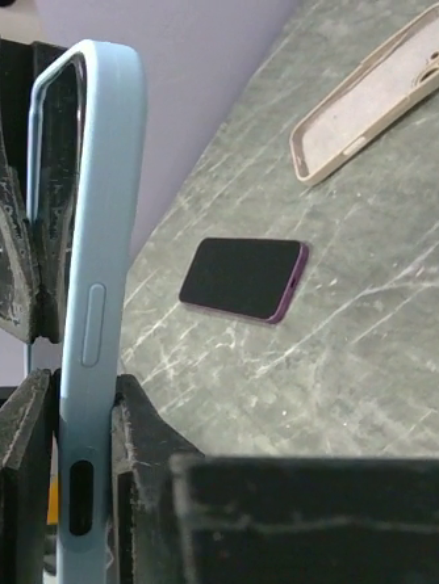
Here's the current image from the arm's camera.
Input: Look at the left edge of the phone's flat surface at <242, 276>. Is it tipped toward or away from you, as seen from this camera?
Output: Away
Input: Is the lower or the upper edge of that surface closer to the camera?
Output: Lower
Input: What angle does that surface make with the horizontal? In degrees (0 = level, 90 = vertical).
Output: 0 deg
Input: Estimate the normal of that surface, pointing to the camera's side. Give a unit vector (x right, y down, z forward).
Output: (-0.74, -0.39, -0.55)
